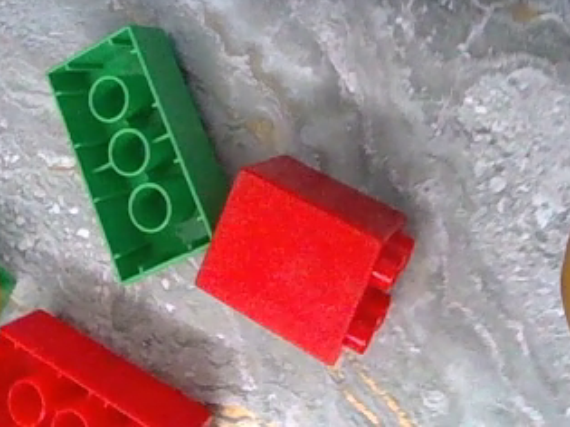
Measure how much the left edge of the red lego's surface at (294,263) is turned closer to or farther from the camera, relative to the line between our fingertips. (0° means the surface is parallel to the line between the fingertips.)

farther from the camera by 20 degrees

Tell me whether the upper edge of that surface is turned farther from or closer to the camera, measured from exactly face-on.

closer to the camera

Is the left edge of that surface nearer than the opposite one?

no

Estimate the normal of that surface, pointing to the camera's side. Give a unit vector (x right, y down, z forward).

x=-0.33, y=0.17, z=-0.93

